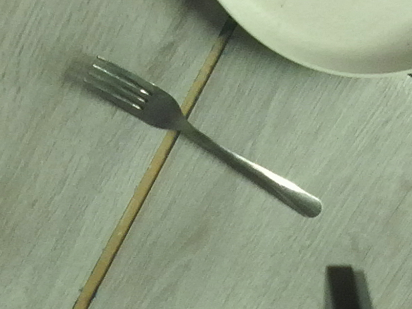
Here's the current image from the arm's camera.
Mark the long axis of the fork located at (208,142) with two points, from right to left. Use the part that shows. (319,213) and (89,67)
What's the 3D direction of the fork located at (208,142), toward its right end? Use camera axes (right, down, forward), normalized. [0.83, 0.51, 0.20]
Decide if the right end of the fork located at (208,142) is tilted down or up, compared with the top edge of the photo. down
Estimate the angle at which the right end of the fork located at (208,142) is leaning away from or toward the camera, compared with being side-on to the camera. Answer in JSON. {"direction": "away", "degrees": 12}
